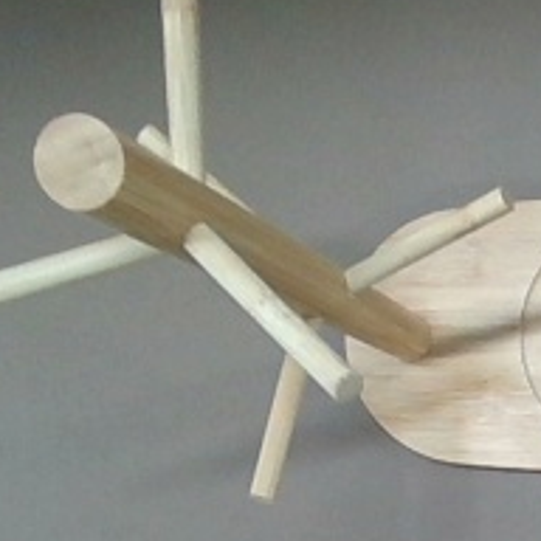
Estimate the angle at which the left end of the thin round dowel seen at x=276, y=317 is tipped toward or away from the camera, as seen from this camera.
41° away from the camera

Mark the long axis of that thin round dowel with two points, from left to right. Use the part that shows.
x=190, y=231 and x=355, y=396

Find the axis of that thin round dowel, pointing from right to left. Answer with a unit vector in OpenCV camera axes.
(-0.53, -0.51, 0.68)

